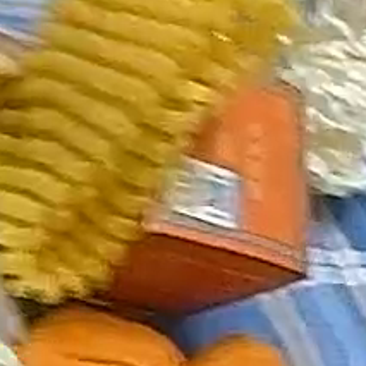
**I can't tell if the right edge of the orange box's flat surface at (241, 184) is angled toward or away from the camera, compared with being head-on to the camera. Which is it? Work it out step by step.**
Normal (right, down, forward): (0.62, -0.28, -0.74)
Result: Away

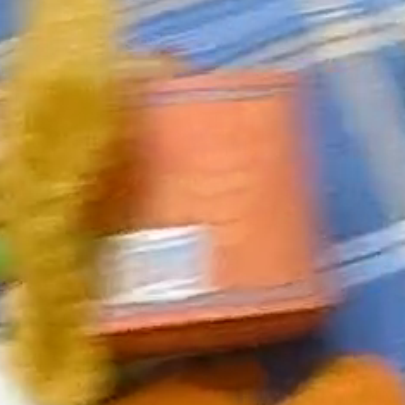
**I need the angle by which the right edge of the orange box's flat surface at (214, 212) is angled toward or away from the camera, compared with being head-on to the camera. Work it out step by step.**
Normal (right, down, forward): (-0.02, -0.22, -0.98)
Result: 0°

